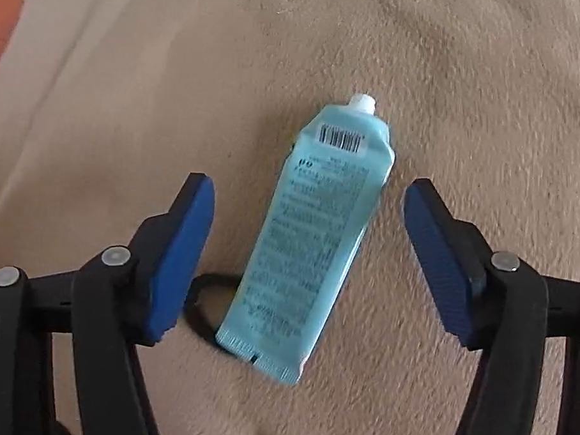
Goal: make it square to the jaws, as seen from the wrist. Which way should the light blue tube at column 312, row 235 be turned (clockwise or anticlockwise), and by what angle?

turn it anticlockwise by 24 deg

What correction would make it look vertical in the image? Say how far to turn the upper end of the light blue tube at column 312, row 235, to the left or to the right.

turn it left by 21 deg

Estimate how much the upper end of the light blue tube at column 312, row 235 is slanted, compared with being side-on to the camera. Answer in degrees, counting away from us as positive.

-6

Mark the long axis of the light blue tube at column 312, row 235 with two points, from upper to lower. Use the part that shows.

column 364, row 94 and column 255, row 371

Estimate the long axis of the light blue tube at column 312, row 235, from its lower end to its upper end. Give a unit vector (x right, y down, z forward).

[0.36, -0.93, -0.07]

